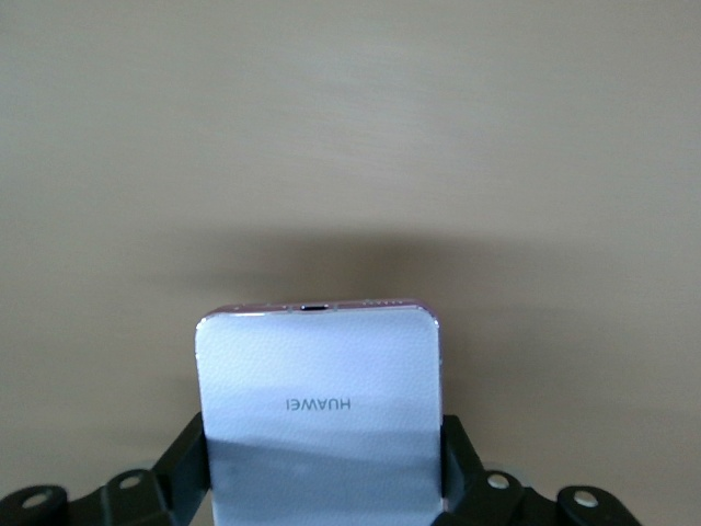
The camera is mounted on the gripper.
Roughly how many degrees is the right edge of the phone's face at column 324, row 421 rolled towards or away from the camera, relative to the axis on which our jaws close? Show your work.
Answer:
Normal (right, down, forward): x=-0.03, y=0.14, z=-0.99
Line between the fingertips: x=1.00, y=-0.02, z=-0.01
Result: 1° towards the camera
